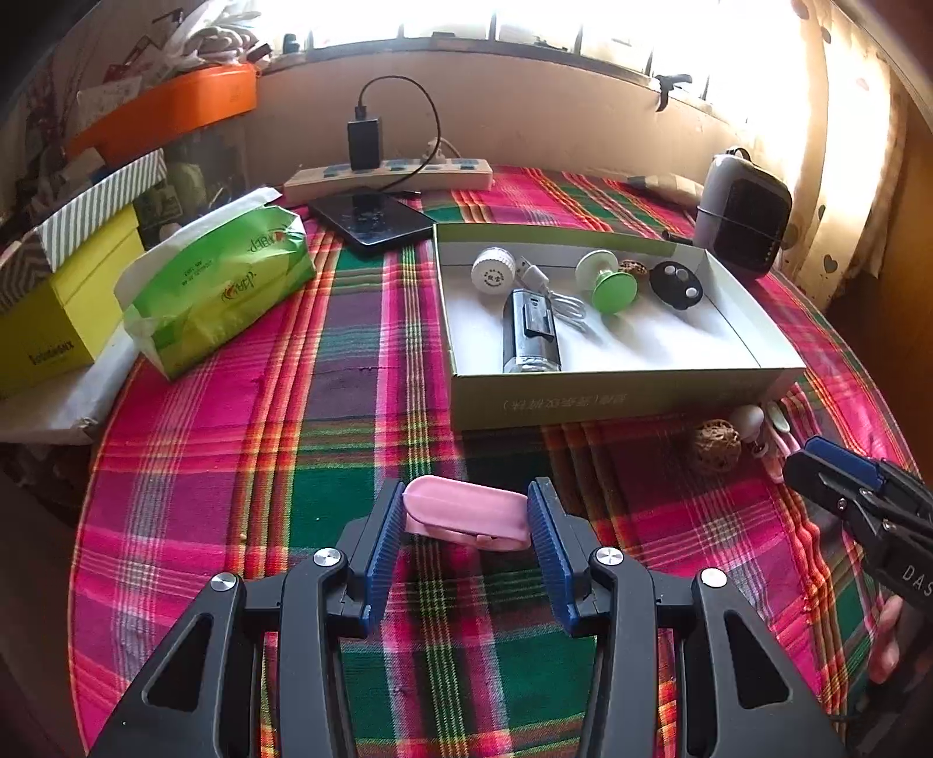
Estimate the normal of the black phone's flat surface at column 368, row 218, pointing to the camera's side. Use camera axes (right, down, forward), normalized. [0.06, -0.67, -0.74]
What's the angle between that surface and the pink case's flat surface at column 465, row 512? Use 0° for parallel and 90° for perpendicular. 4°.
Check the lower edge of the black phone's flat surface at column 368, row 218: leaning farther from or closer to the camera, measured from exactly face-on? Closer to the camera.
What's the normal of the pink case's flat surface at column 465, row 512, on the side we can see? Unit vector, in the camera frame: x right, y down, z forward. [0.05, -0.62, -0.78]
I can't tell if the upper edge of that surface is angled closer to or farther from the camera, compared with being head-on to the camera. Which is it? Farther from the camera.
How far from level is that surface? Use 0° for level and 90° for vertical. 4°.
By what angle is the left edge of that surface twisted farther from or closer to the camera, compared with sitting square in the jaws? 2° closer to the camera.
